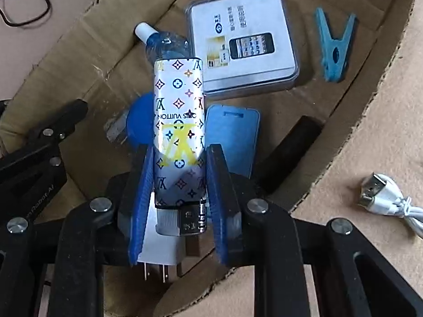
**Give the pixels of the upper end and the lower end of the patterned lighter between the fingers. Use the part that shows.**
(x=178, y=58) and (x=180, y=235)

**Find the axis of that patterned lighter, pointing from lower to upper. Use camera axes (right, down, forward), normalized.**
[-0.02, -1.00, -0.03]

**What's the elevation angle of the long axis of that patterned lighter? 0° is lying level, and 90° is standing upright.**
6°

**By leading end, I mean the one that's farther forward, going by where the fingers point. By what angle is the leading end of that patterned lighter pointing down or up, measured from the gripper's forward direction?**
Up by 61°

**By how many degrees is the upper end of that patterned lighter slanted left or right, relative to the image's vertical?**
0°

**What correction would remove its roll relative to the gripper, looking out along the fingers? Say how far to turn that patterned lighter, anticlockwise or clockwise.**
Turn it clockwise by 1°

